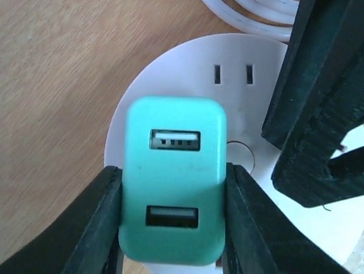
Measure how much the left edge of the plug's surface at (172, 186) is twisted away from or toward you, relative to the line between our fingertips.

1° away from me

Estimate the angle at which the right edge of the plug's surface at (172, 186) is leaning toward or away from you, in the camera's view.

2° toward me

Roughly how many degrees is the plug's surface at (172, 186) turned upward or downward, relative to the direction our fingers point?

37° upward

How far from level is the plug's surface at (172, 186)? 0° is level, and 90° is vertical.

4°

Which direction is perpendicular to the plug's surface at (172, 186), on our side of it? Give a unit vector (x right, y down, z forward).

x=0.00, y=0.02, z=-1.00

